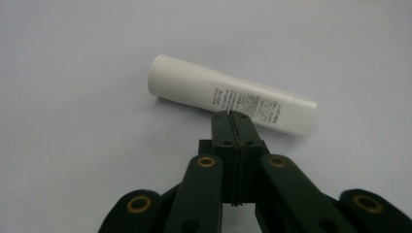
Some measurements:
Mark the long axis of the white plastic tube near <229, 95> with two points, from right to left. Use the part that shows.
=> <312, 119> and <150, 72>
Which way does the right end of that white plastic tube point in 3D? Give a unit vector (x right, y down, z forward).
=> x=0.95, y=0.29, z=-0.08
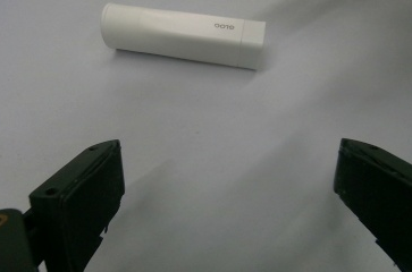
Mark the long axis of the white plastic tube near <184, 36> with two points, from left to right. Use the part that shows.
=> <101, 25> and <262, 48>
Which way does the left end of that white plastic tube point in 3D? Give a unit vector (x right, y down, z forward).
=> x=-0.98, y=-0.18, z=0.08
